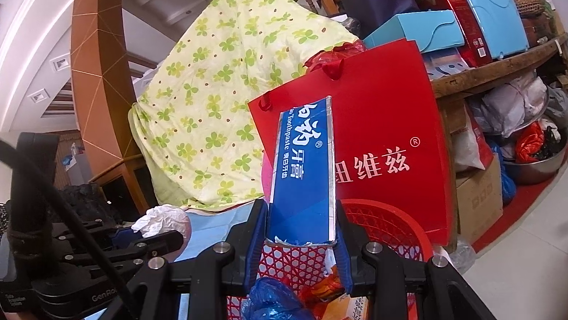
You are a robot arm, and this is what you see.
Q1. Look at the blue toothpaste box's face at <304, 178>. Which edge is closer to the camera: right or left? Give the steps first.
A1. Normal (right, down, forward): (-0.43, -0.45, -0.78)
Result: the right edge

